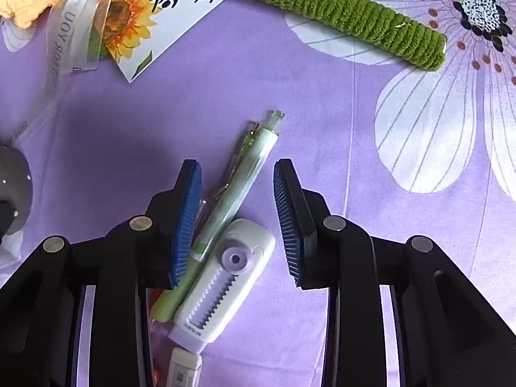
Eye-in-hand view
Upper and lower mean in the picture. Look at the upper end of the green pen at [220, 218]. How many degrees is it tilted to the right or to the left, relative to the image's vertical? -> 28 degrees to the right.
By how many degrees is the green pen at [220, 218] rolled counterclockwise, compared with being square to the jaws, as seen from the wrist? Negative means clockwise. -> -31
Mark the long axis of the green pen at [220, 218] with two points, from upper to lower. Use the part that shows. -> [276, 109] and [160, 323]
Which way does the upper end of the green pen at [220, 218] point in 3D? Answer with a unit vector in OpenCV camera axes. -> [0.45, -0.89, 0.01]
